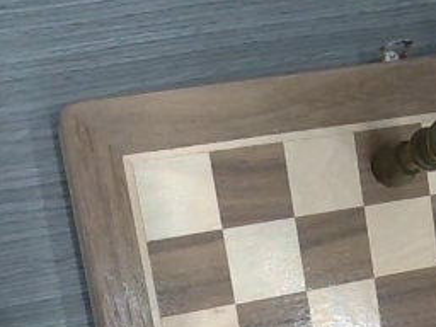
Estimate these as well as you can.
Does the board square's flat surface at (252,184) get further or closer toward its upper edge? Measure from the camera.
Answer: further
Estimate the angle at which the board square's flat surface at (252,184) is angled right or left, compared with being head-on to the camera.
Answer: 17 deg right
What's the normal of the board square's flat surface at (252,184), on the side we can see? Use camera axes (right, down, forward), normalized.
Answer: (0.24, -0.21, -0.95)
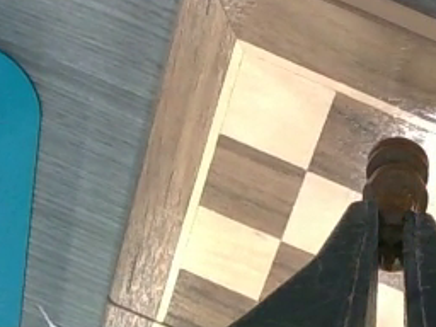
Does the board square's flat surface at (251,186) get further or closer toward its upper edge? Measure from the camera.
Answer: closer
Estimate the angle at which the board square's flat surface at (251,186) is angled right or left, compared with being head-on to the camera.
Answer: 23 deg left
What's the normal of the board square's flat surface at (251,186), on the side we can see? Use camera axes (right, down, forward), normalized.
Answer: (-0.38, 0.44, -0.81)
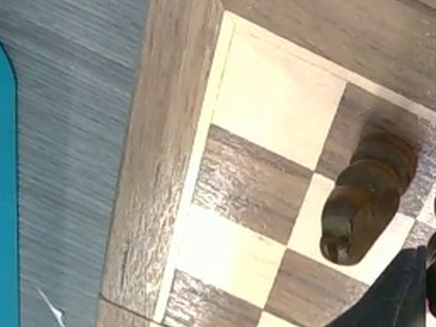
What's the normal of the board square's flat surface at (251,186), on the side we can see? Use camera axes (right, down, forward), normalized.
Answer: (-0.46, 0.50, -0.74)
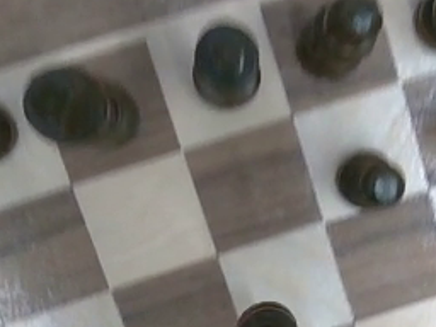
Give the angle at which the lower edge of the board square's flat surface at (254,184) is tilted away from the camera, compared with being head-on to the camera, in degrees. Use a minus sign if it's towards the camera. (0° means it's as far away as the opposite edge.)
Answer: 3
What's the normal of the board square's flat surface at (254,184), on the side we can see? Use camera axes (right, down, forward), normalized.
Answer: (0.00, 0.01, -1.00)
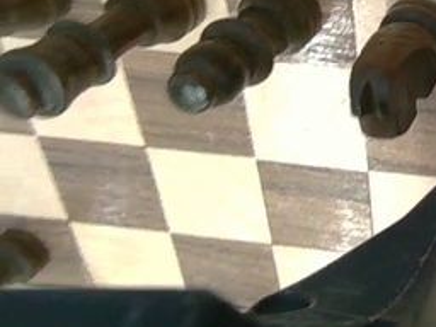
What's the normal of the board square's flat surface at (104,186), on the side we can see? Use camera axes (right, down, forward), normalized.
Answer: (-0.45, 0.56, -0.70)
